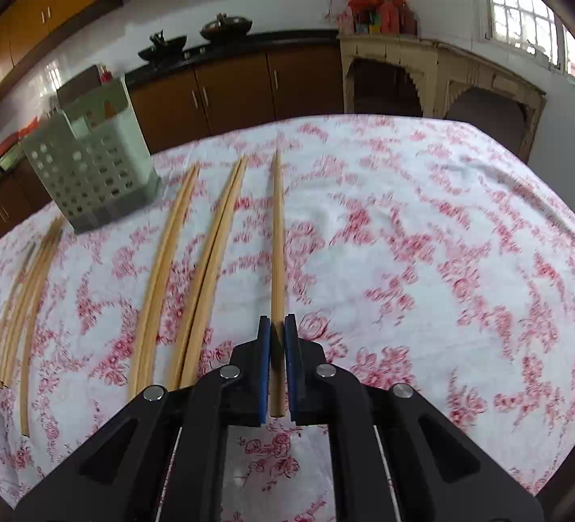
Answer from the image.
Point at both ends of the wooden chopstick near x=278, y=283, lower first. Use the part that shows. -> x=278, y=417 and x=278, y=149
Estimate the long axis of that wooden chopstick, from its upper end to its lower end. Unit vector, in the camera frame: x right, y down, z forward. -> (0.03, 0.75, -0.66)
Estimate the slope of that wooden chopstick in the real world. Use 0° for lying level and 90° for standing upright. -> 1°
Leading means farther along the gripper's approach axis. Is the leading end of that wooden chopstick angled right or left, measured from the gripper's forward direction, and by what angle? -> 0°
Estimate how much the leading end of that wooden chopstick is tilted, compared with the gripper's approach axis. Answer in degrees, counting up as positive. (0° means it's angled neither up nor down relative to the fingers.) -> 34
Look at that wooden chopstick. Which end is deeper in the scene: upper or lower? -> upper
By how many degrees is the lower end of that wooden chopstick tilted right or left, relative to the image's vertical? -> 0°
